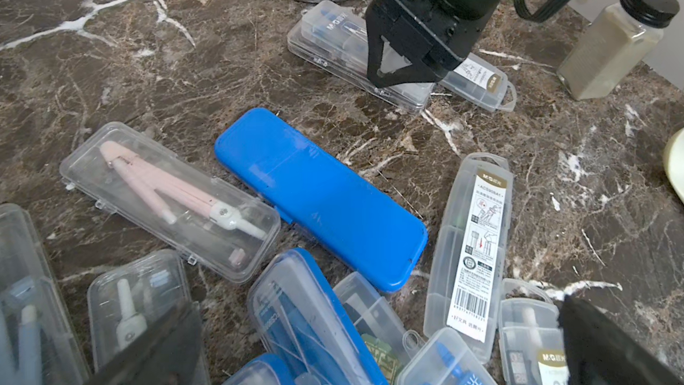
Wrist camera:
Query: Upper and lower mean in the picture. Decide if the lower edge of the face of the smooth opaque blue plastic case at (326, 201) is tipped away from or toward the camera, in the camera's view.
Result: Toward.
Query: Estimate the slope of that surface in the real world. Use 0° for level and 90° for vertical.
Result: 1 deg.
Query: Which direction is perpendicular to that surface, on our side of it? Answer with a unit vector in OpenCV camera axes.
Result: x=0.09, y=-0.42, z=-0.90
